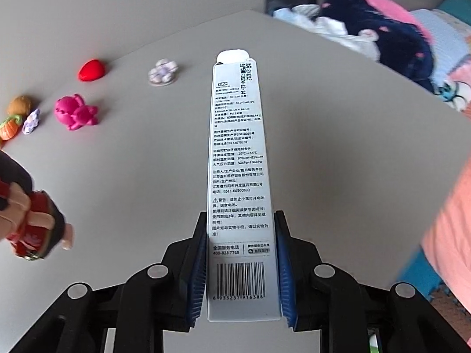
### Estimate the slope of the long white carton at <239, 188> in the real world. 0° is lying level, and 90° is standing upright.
9°.

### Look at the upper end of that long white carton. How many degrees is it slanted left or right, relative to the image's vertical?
Left by 1°.

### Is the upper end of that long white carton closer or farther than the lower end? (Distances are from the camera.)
Farther.

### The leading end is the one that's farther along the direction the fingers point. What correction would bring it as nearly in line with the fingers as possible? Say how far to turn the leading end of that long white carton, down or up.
Turn it down by 43°.

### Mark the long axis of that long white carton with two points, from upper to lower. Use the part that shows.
<237, 53> and <242, 322>

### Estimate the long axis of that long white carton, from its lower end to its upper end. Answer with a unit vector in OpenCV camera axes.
[-0.01, -0.88, 0.47]

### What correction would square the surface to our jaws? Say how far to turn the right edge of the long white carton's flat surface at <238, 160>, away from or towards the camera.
Turn it away from the camera by 5°.

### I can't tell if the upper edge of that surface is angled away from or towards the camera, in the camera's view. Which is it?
Away from the camera.

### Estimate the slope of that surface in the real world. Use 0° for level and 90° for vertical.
7°.

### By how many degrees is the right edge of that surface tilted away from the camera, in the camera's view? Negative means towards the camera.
-6

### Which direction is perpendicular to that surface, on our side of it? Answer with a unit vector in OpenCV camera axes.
[-0.10, -0.49, -0.87]

